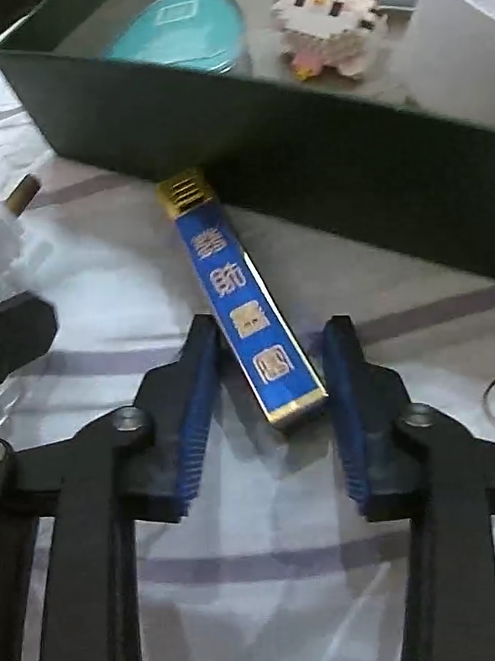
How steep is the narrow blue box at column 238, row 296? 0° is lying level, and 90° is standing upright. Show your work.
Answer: Ends: lower column 304, row 416; upper column 176, row 174
Axis, upper to lower (right, down, forward): x=0.43, y=0.83, z=-0.35
Up: x=-0.16, y=-0.35, z=-0.92
Result: 2°.
